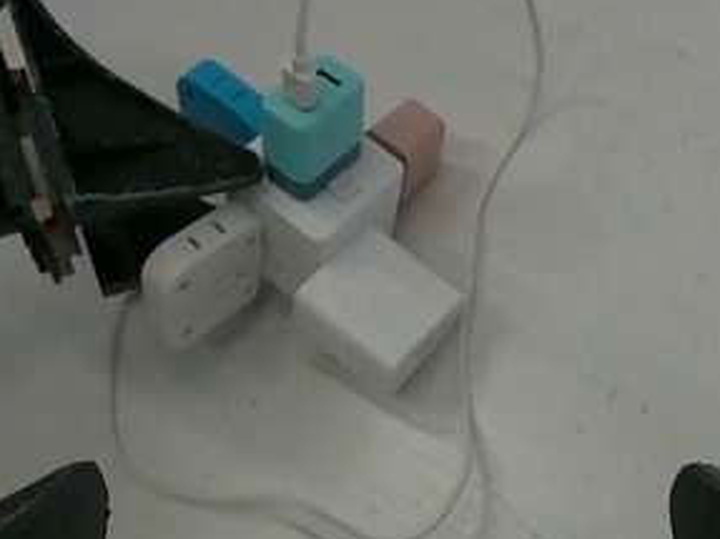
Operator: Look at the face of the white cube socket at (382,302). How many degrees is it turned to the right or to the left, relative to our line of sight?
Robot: Right by 7 deg.
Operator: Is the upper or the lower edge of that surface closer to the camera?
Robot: Lower.
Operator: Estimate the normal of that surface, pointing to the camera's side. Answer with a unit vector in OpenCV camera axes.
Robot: (0.08, -0.47, -0.88)
